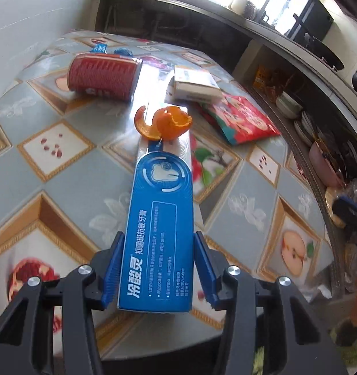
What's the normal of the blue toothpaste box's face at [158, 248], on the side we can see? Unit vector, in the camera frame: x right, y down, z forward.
(0.29, -0.53, -0.80)
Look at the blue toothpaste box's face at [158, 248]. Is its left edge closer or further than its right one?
closer
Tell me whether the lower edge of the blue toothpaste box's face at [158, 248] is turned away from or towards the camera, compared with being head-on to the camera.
towards the camera
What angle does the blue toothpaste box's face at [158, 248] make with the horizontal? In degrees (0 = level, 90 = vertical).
5 degrees
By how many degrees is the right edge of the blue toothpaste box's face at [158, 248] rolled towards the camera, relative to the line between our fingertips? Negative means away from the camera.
-10
